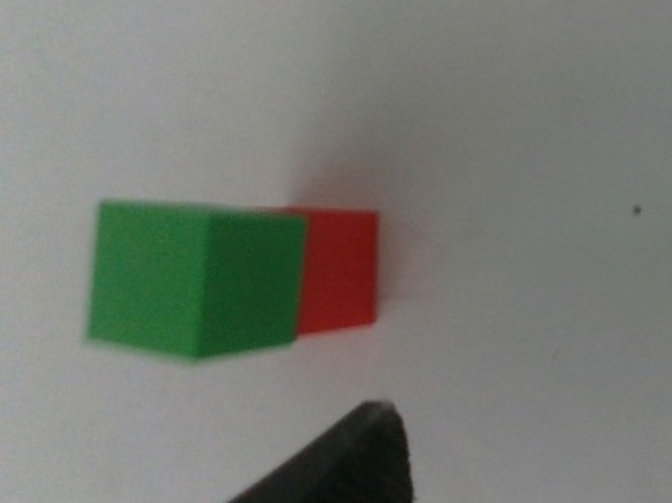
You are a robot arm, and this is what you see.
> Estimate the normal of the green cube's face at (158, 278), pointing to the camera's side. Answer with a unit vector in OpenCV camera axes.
(-0.63, 0.06, -0.78)
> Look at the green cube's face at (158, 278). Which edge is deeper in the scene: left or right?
The left edge
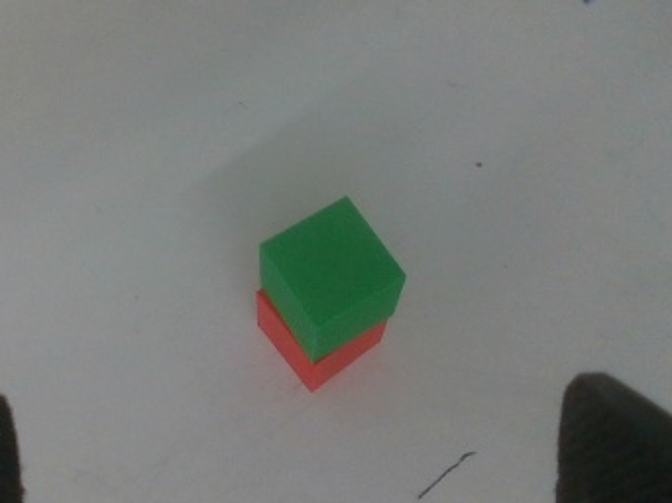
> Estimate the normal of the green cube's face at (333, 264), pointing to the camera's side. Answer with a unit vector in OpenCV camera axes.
(0.08, -0.38, -0.92)
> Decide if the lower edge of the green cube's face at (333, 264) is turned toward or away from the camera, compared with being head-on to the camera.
Toward the camera
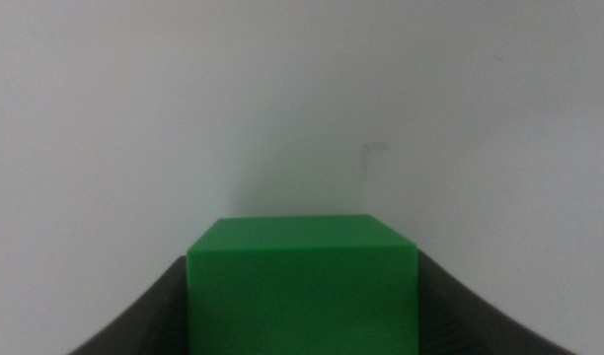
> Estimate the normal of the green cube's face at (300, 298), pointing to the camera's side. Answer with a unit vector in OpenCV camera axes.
(0.07, -0.01, -1.00)
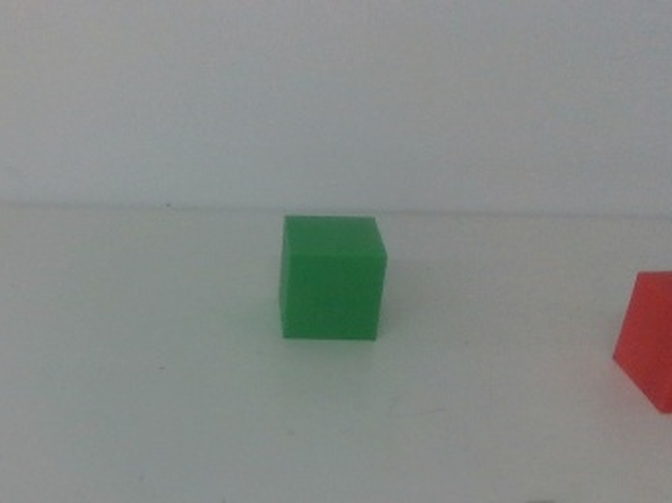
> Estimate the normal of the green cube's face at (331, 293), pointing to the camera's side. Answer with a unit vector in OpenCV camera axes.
(0.04, 0.45, -0.89)
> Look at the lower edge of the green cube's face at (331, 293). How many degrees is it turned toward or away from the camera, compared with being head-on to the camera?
Away from the camera by 30°
